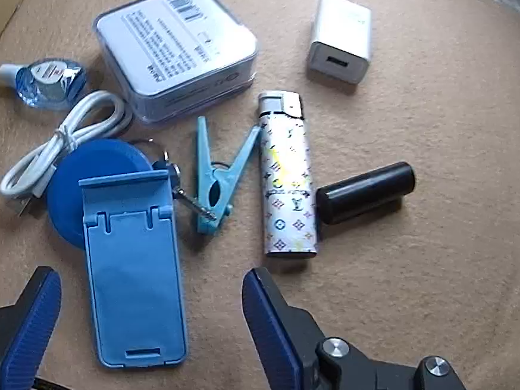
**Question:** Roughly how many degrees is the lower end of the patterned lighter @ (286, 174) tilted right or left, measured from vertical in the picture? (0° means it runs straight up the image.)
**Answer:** right by 4°

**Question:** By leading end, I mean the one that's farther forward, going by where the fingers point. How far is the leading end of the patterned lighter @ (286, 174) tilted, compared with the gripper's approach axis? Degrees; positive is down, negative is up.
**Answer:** -51

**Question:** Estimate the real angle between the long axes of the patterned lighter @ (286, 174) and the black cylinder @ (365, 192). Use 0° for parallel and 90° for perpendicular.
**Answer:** 70°

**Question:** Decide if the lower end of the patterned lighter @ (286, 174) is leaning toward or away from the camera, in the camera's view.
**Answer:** toward

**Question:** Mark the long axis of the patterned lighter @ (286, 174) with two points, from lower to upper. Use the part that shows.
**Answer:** (290, 258) and (278, 90)

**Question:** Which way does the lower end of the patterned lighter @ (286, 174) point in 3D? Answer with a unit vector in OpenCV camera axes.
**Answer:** x=0.02, y=0.93, z=-0.38

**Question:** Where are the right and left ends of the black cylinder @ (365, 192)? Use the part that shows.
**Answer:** (414, 173) and (316, 211)

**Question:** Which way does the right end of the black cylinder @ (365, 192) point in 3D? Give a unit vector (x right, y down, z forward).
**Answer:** x=0.92, y=-0.28, z=0.26

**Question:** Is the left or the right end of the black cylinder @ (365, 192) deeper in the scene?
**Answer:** right

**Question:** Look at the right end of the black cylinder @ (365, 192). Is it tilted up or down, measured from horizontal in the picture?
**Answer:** up

